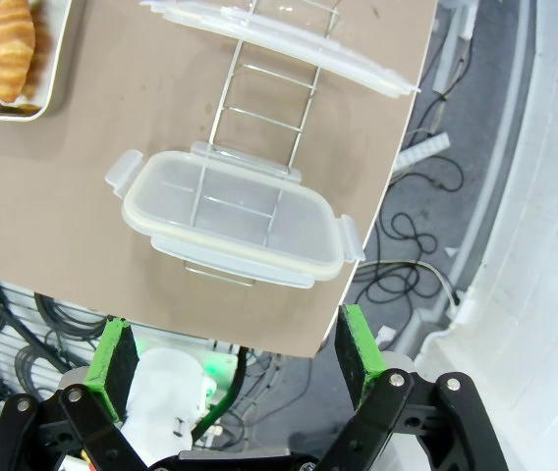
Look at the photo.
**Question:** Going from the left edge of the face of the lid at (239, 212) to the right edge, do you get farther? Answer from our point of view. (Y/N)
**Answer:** Y

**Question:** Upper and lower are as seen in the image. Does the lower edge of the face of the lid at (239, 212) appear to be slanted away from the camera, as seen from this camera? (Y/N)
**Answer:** N

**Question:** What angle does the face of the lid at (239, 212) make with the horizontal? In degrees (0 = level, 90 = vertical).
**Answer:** 76°

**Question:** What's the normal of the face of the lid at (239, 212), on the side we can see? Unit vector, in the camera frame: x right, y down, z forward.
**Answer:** [0.33, -0.80, -0.50]

